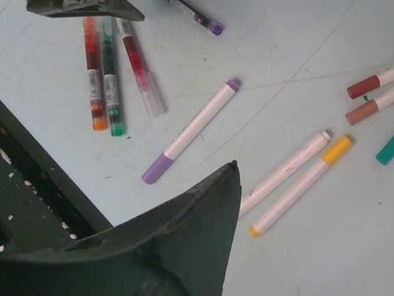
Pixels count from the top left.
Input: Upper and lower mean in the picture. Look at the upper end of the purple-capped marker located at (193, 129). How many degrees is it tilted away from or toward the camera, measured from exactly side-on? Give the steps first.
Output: Ends: upper (238, 79); lower (145, 182)
Axis, lower to upper (right, down, forward): (0.64, -0.75, -0.15)
Result: 7 deg toward the camera
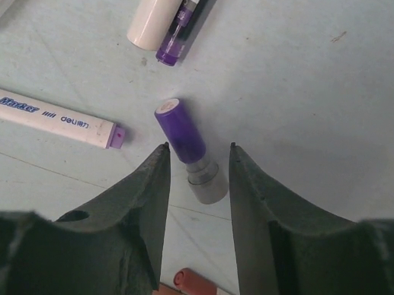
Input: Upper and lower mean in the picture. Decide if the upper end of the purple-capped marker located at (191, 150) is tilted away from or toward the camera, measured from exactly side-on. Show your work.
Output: Ends: upper (164, 102); lower (218, 200)
Axis, lower to upper (right, down, forward): (-0.41, -0.75, -0.52)
Result: toward the camera
